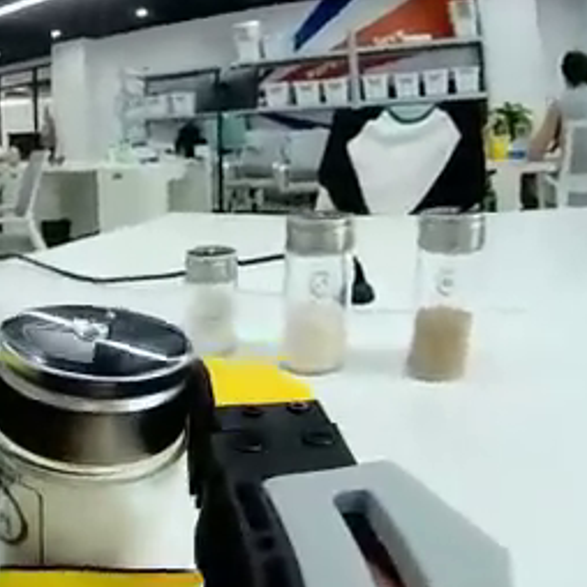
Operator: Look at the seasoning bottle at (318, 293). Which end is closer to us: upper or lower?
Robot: The upper end.
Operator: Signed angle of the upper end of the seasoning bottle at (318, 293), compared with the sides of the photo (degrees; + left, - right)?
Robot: -3
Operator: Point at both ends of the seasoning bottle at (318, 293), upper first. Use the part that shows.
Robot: (319, 212) and (312, 373)
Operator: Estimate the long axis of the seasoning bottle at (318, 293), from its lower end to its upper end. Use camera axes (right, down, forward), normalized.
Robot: (0.01, -0.96, -0.29)
